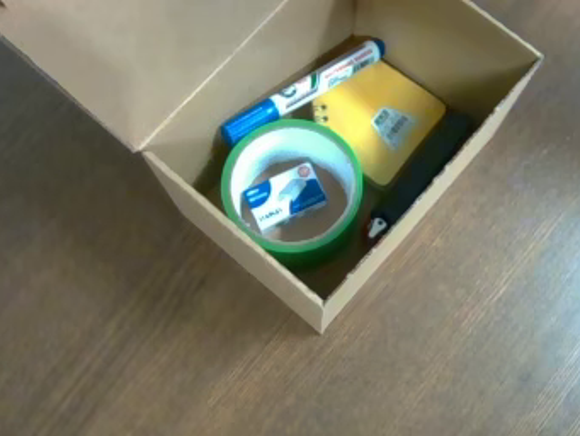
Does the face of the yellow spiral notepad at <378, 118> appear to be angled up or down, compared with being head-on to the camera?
up
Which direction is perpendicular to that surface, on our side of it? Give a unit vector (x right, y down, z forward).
x=-0.01, y=-0.33, z=-0.94
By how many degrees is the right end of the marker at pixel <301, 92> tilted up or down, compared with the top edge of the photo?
29 degrees up
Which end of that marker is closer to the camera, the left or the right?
left
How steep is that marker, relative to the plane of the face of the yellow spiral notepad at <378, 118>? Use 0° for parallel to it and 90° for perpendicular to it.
12 degrees
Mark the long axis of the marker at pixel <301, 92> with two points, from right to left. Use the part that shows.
<384, 46> and <222, 136>
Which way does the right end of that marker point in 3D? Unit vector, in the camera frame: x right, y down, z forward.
x=0.77, y=-0.50, z=0.38
